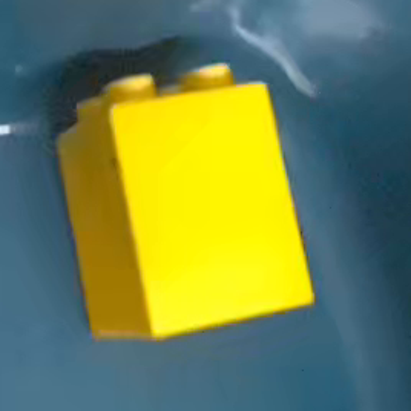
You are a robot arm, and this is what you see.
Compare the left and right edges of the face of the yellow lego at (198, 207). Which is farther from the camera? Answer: Right
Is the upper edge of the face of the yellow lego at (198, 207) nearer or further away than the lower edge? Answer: Further away
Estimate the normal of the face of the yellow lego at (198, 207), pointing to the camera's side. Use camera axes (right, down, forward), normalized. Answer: x=0.36, y=-0.14, z=-0.92
